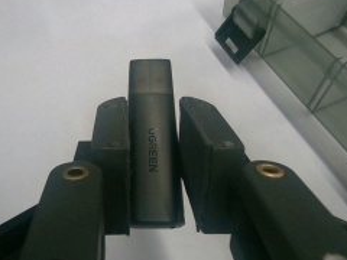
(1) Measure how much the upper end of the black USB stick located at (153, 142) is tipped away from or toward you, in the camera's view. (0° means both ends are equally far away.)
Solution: away by 31 degrees
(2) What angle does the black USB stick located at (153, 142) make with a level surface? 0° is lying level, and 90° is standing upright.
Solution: 0 degrees
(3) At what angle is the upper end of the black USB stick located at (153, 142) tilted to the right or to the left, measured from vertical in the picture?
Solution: left by 5 degrees
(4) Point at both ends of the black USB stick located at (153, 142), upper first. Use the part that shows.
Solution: (146, 59) and (161, 226)
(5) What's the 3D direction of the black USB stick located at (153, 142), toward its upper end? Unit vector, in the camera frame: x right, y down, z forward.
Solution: (-0.11, -0.86, 0.51)
